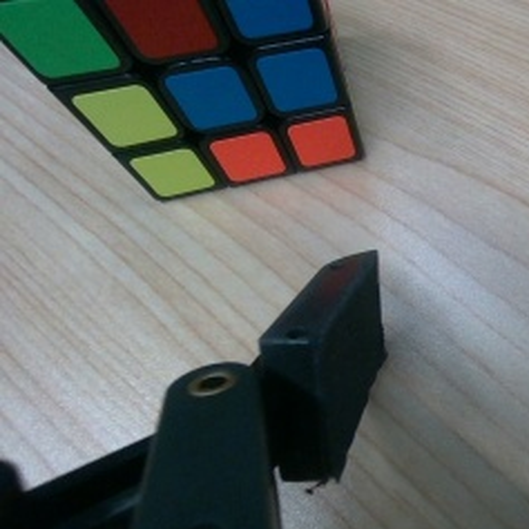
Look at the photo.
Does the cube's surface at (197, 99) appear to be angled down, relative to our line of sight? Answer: Yep.
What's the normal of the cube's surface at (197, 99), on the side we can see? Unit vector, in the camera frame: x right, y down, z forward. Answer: [0.04, 0.82, -0.57]
